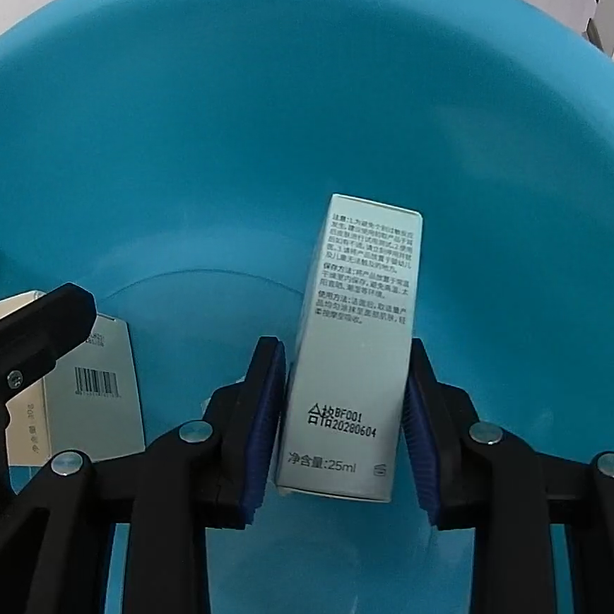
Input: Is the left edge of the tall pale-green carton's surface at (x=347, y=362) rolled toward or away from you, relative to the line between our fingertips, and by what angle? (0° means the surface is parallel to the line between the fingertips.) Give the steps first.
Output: Normal (right, down, forward): x=0.07, y=-0.25, z=-0.97
Line between the fingertips: x=1.00, y=0.01, z=-0.06
Result: Toward by 7°.
